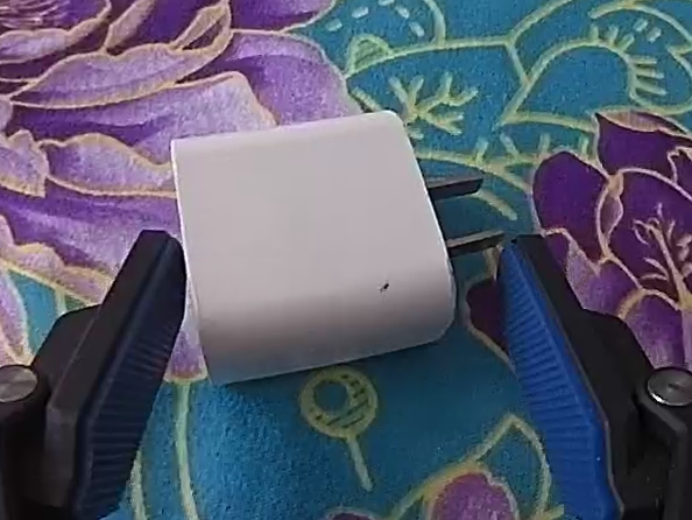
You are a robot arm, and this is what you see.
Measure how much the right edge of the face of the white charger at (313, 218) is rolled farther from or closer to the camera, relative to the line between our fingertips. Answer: 2 degrees farther from the camera
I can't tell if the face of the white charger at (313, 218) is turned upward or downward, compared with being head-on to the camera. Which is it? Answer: Upward
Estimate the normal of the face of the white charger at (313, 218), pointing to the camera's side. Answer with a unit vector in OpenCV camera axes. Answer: (0.06, -0.44, -0.89)
